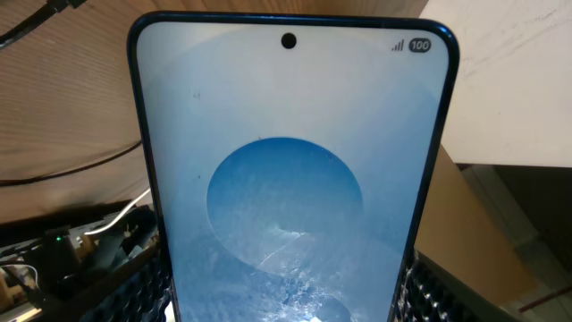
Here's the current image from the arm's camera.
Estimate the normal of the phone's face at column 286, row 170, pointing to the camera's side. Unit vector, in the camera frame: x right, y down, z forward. [-0.03, 0.36, -0.93]
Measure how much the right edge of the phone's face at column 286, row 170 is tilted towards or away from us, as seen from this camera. 2 degrees towards.
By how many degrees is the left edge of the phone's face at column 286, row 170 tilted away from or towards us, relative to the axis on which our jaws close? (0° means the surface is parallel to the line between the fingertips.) 1 degree away.
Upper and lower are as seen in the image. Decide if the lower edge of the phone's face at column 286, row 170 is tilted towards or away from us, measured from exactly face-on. Away.
